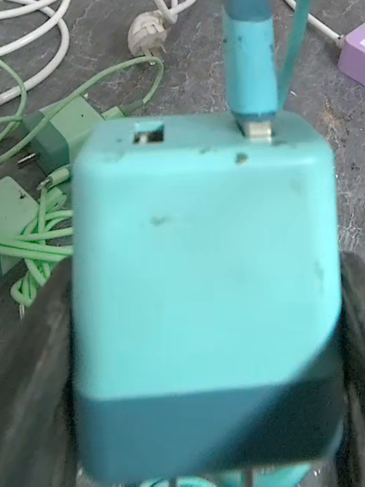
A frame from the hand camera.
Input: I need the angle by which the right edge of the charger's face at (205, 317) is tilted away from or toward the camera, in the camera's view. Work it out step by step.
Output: Normal (right, down, forward): x=0.02, y=0.37, z=-0.93
Result: Away from the camera by 4 deg.
